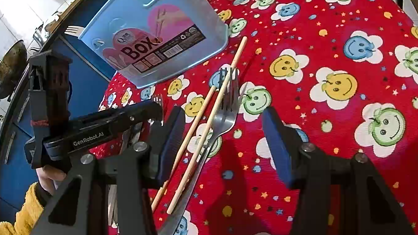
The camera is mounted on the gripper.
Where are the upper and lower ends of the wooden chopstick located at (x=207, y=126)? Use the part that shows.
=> (x=245, y=36) and (x=169, y=214)
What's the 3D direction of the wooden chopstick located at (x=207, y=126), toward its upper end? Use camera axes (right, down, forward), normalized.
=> [0.39, -0.92, 0.10]
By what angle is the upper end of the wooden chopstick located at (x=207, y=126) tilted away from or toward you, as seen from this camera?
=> 4 degrees away
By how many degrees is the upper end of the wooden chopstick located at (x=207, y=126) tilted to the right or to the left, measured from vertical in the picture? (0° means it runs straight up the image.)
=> 23 degrees right
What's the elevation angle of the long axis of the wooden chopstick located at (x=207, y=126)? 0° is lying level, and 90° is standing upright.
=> 6 degrees
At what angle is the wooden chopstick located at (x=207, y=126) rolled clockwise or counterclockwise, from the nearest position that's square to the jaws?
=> 27 degrees CW
